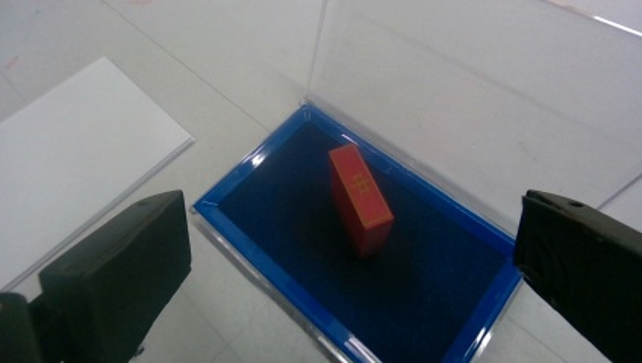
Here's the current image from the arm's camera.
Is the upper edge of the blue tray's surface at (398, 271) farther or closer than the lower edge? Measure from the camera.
Farther.
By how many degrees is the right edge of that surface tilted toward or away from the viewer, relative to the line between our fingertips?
Toward the viewer by 4°.
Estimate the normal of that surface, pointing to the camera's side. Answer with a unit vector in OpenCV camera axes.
(-0.06, -0.45, -0.89)
